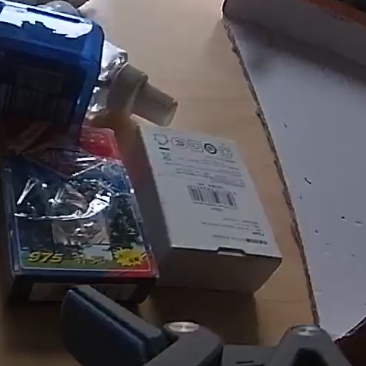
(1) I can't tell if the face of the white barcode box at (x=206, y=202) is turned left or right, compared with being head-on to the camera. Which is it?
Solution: Right.
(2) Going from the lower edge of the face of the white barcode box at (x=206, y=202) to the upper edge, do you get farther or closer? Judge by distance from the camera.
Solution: Farther.
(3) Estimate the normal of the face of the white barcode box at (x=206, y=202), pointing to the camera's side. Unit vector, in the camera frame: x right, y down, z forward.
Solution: (0.40, -0.69, -0.60)
